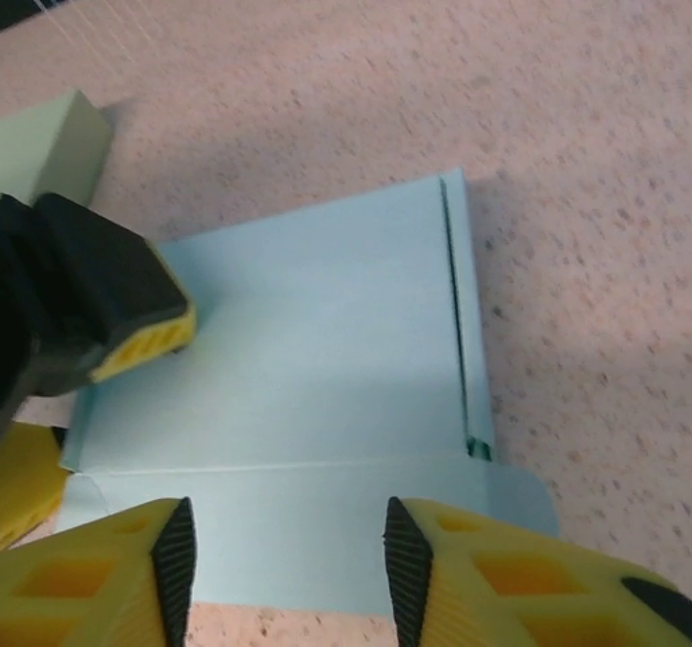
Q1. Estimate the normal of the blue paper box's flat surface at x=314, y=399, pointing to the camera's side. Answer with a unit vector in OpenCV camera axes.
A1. x=-0.28, y=-0.38, z=-0.88

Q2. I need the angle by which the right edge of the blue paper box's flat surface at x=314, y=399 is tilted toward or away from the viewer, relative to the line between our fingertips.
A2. 22 deg toward

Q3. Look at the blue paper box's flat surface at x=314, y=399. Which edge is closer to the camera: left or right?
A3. right

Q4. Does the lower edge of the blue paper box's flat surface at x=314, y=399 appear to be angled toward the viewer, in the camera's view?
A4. yes

